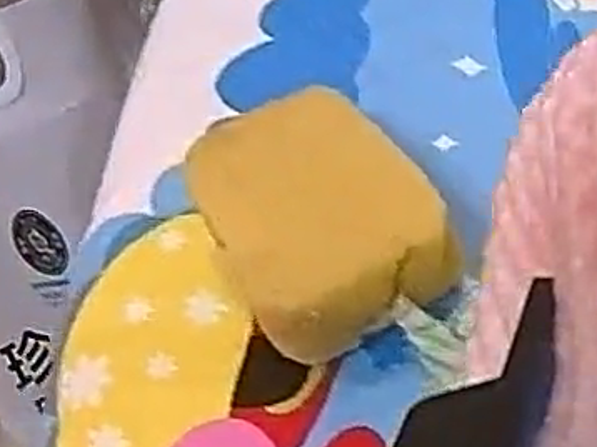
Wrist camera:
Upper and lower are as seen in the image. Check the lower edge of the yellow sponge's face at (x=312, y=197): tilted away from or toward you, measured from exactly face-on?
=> Toward me
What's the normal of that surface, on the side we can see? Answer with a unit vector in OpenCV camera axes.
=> x=-0.24, y=-0.65, z=-0.72
